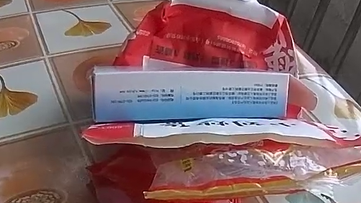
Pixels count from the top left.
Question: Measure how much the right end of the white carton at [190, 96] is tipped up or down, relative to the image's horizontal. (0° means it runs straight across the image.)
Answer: 0 deg

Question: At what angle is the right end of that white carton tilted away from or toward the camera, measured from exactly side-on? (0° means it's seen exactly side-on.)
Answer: away by 15 deg

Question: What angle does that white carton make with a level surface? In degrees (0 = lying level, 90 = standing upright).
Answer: 2 deg

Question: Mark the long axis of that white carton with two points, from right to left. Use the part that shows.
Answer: [289, 97] and [91, 98]

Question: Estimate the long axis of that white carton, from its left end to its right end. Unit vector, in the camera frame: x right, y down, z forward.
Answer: x=0.98, y=-0.01, z=0.21

